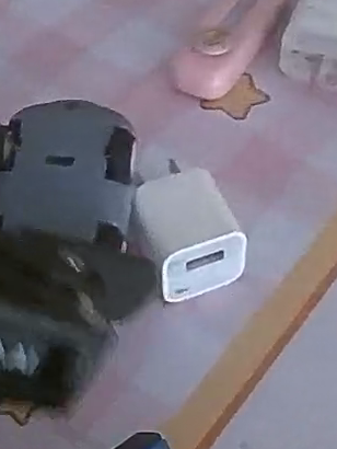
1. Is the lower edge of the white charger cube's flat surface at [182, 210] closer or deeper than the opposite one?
Closer
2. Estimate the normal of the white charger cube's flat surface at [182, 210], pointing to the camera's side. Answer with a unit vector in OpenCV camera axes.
[0.04, -0.57, -0.82]
